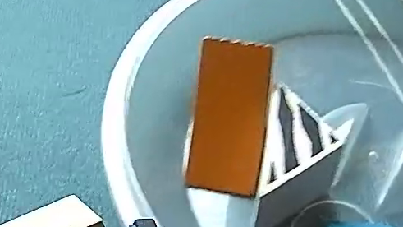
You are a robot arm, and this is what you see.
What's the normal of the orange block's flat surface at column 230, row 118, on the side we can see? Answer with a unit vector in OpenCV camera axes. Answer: x=-0.15, y=0.03, z=-0.99
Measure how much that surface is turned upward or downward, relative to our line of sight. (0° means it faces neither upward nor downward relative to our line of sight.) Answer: Down by 2°
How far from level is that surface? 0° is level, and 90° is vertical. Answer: 46°
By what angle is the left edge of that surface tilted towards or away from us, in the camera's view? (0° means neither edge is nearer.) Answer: Away by 5°
